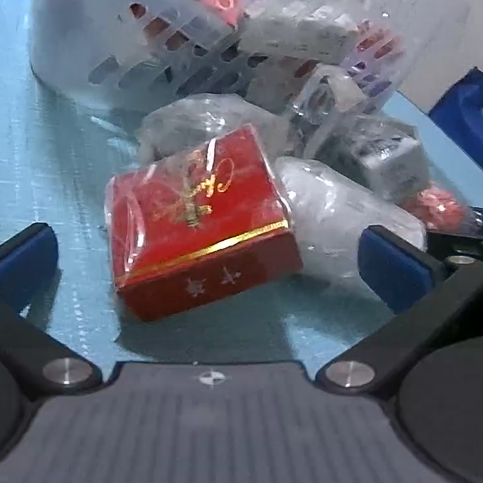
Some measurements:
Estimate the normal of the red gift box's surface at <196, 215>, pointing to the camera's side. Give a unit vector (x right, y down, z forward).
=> x=-0.23, y=-0.55, z=-0.80
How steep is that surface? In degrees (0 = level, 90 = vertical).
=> 40 degrees
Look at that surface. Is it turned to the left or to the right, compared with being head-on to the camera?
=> left
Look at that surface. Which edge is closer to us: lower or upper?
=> lower
